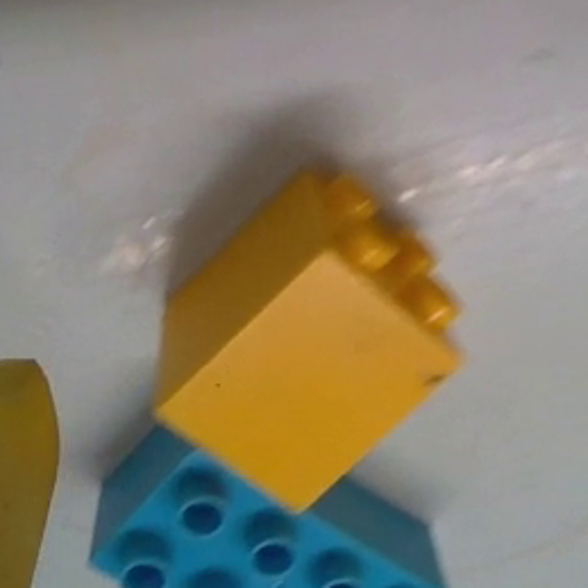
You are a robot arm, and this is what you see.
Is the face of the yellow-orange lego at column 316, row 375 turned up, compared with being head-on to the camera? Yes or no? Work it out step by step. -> Normal (right, down, forward): x=0.09, y=0.52, z=-0.85
Result: no
